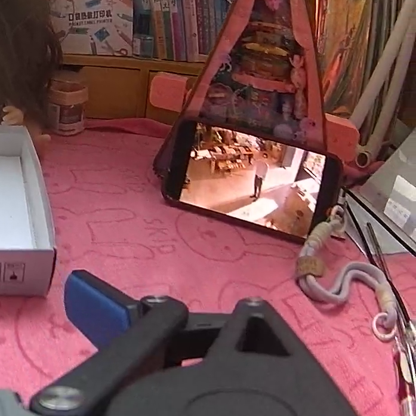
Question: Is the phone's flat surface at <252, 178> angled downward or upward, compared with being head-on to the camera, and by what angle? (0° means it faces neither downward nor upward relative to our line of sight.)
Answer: upward by 5°

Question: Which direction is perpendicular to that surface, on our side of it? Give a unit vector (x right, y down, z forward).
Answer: x=-0.04, y=-0.02, z=-1.00

